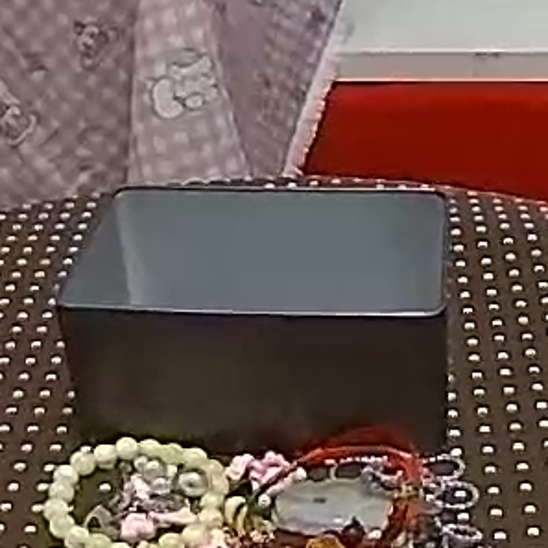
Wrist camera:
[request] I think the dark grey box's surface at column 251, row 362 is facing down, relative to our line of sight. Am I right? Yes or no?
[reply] Yes
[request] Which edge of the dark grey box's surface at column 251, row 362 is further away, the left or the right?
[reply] Left
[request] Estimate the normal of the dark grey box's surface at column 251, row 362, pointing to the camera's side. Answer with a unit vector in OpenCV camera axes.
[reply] x=-0.13, y=0.53, z=-0.84
